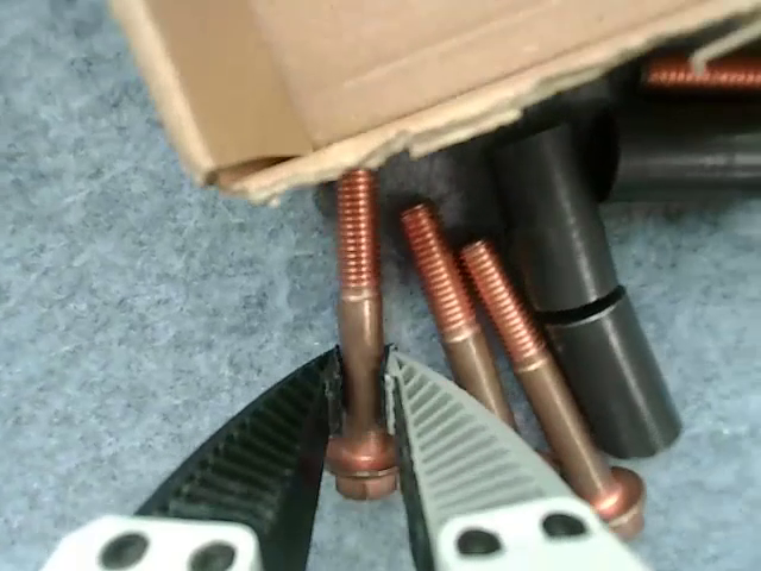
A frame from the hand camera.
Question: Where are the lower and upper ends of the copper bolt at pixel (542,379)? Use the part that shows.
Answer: (625,540) and (472,243)

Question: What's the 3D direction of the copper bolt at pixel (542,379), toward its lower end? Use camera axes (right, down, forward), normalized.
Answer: x=0.47, y=0.88, z=0.07

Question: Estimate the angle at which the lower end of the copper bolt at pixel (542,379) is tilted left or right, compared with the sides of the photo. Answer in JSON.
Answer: {"direction": "right", "degrees": 27}

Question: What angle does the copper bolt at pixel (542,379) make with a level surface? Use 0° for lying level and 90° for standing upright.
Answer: 6 degrees

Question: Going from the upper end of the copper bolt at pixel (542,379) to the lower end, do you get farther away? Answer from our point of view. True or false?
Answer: true

